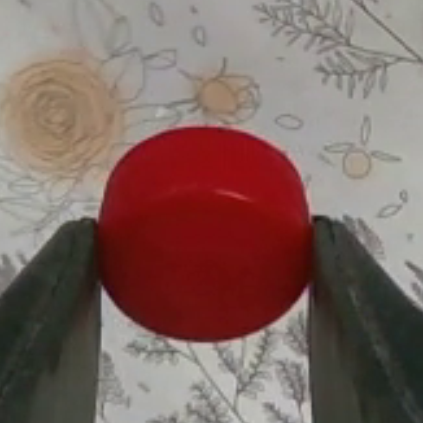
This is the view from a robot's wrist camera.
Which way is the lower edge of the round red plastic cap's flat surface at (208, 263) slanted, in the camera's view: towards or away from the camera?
away

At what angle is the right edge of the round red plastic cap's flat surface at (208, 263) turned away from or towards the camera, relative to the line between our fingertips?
away by 2 degrees

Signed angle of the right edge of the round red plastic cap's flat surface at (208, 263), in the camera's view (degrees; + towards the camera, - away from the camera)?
-1

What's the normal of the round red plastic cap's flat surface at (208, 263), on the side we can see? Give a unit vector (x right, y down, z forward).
x=0.02, y=0.59, z=-0.81

